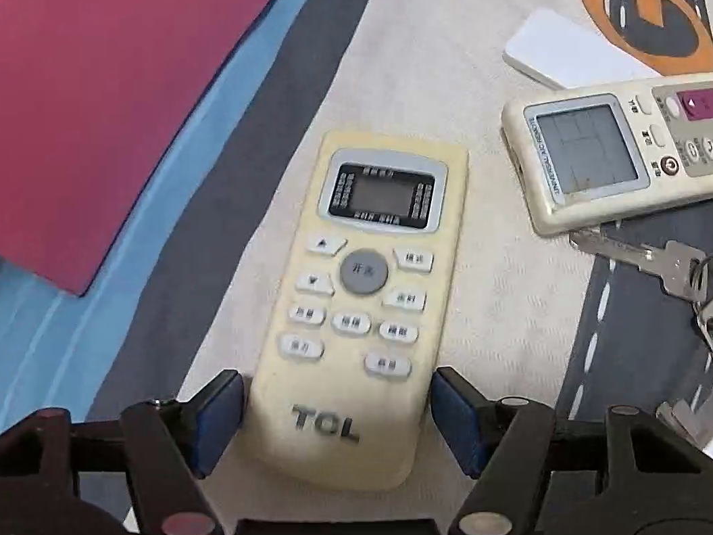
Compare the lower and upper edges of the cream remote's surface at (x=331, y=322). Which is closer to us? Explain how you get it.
Normal (right, down, forward): x=-0.14, y=-0.33, z=-0.93
Result: Lower

